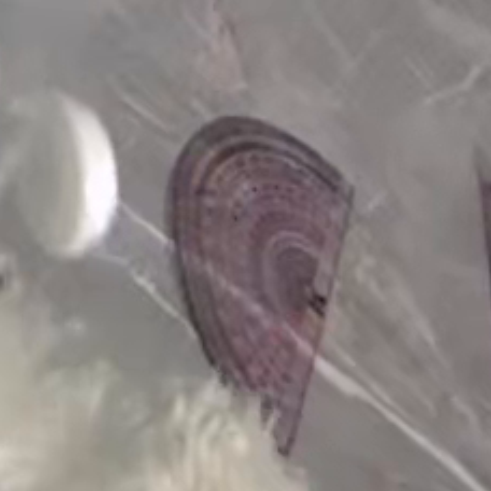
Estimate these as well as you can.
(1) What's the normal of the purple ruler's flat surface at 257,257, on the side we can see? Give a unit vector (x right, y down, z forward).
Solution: x=0.66, y=-0.42, z=-0.63
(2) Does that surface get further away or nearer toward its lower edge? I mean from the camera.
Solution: Nearer
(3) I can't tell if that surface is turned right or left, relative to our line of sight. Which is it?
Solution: Right
